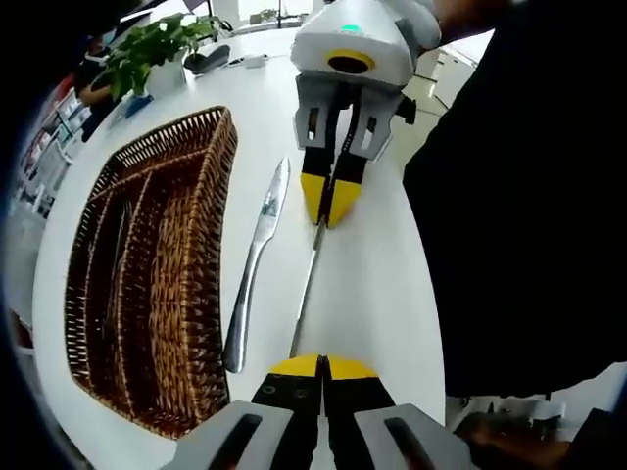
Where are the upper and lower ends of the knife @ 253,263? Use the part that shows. 290,158 and 230,371
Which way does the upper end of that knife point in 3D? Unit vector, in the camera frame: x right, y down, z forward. [0.19, -0.89, 0.42]
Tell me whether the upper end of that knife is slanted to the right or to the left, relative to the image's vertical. right
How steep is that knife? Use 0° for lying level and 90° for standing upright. 0°
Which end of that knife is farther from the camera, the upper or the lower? upper
